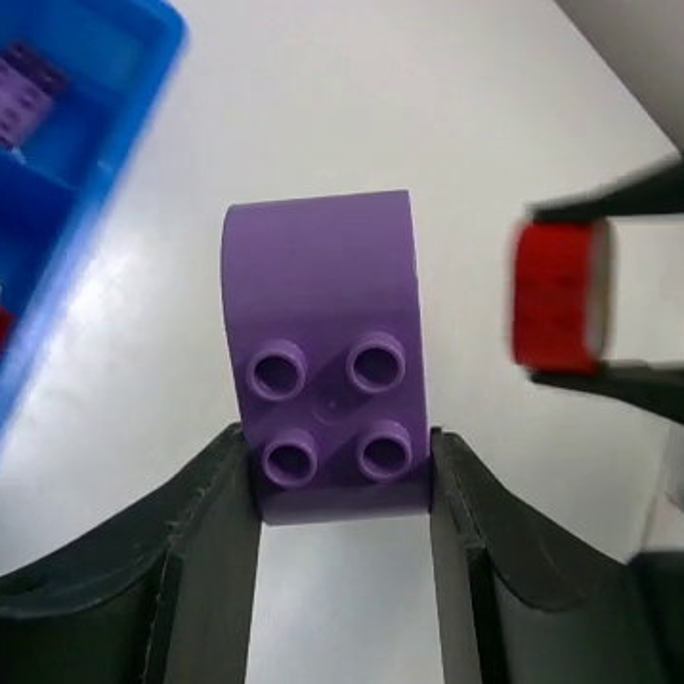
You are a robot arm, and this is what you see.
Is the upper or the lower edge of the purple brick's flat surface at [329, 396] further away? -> The lower edge
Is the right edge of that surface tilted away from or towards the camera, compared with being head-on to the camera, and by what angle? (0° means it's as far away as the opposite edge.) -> Towards the camera by 3°
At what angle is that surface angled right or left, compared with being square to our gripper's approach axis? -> Right by 1°
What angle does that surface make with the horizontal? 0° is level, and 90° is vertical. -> 46°
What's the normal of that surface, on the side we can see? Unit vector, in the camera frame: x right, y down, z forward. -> (-0.03, 0.26, -0.96)
